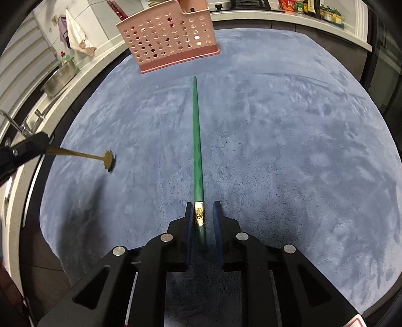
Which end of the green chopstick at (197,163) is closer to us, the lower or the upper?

Lower

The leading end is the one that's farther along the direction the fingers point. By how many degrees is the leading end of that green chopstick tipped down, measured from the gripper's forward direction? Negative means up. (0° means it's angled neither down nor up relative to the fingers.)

-47

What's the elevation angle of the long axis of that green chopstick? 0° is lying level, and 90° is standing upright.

1°

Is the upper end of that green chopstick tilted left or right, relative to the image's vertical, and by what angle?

2° left

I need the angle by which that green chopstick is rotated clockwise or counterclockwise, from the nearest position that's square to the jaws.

4° counterclockwise

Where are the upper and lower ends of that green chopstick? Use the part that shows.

(194,76) and (201,251)

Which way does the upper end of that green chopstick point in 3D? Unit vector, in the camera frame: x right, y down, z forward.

x=-0.04, y=-0.86, z=0.51

